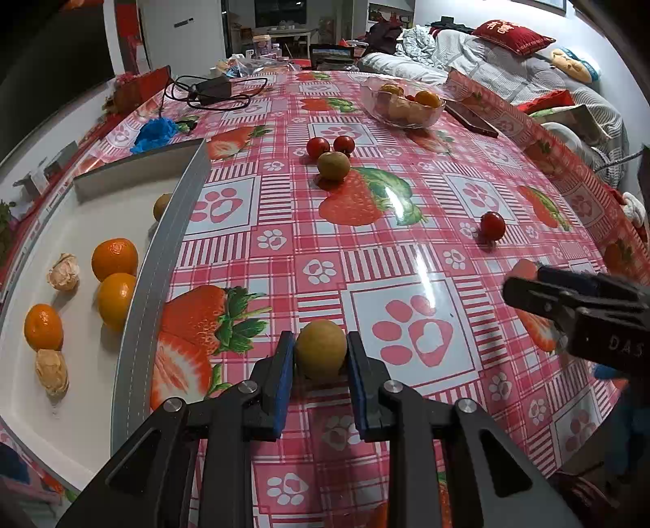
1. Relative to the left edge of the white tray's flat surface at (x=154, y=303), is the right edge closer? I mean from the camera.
no
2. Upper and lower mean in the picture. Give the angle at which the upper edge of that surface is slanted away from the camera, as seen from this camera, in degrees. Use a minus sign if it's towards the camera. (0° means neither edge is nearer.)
-2
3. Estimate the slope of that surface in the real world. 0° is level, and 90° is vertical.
85 deg
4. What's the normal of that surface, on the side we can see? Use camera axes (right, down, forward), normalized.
(0.99, 0.00, 0.16)
